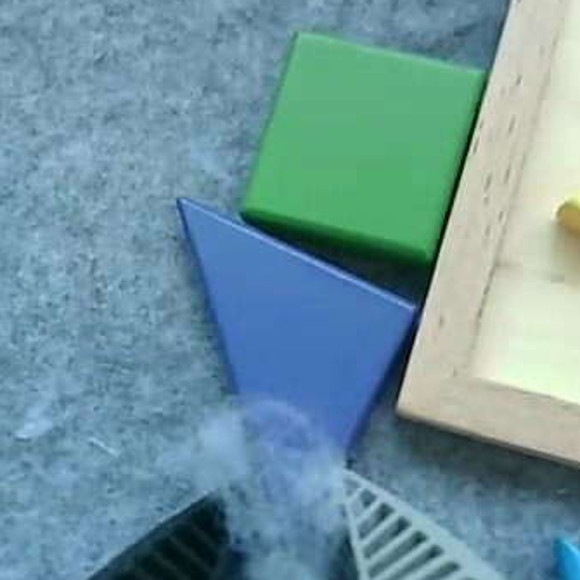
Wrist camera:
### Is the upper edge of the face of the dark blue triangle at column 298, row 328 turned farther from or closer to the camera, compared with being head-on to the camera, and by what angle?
Farther from the camera by 11°

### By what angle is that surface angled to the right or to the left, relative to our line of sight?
To the left by 7°

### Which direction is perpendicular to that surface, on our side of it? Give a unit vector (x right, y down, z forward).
[-0.13, -0.23, -0.96]

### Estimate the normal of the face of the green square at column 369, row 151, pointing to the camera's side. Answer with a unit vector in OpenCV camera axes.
[-0.12, -0.24, -0.96]

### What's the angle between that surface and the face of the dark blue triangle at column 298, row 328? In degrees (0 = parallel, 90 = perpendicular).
1°

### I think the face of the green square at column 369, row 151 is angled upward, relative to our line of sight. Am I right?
Yes

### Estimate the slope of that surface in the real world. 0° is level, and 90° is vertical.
2°

